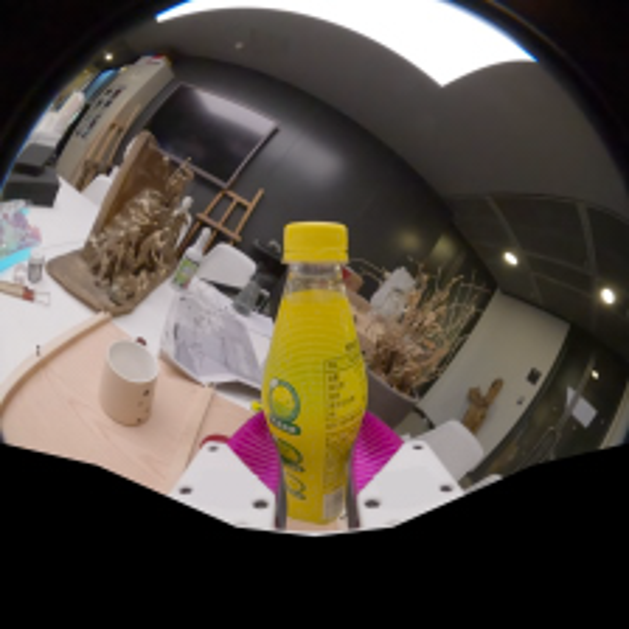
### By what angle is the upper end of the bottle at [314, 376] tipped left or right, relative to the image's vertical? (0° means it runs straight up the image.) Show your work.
Ends: upper [314, 223]; lower [314, 523]
Result: 0 deg

